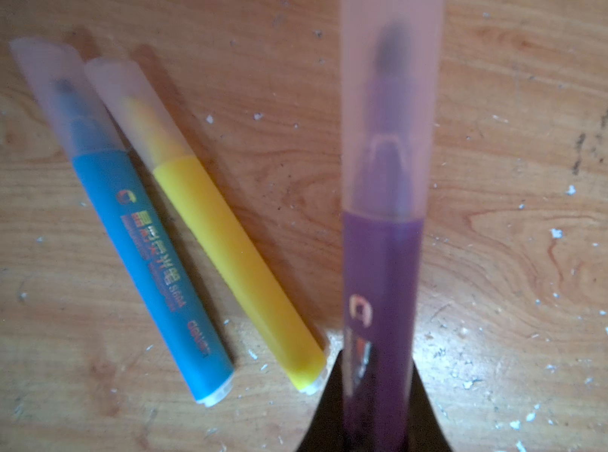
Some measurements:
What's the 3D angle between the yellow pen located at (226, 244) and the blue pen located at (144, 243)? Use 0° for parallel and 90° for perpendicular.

10 degrees.

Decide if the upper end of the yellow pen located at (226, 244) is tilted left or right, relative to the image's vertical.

Left.

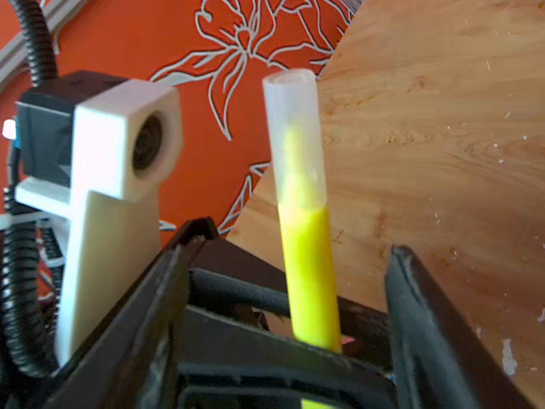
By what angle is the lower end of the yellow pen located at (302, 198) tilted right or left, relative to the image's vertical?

Right by 6 degrees.

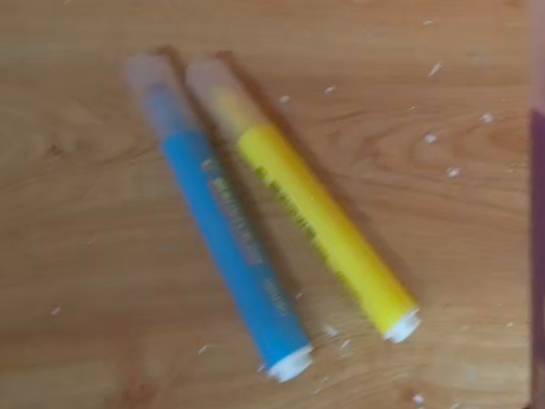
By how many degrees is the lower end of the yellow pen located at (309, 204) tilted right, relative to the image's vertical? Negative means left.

39

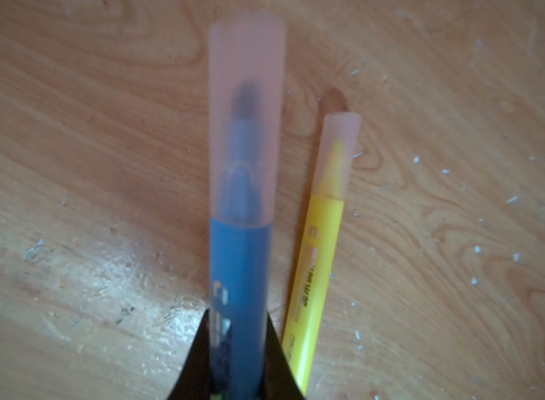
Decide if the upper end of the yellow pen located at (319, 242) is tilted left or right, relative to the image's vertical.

Right.

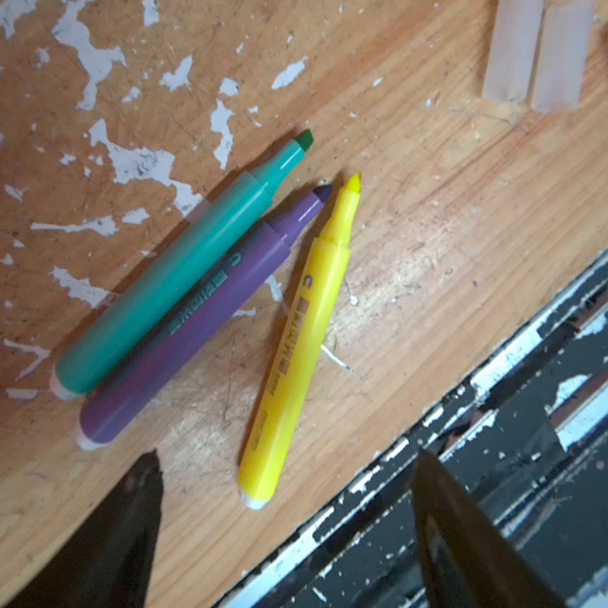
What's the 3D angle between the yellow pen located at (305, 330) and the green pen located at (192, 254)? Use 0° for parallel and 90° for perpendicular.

27 degrees.

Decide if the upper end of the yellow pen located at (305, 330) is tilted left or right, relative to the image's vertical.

Right.

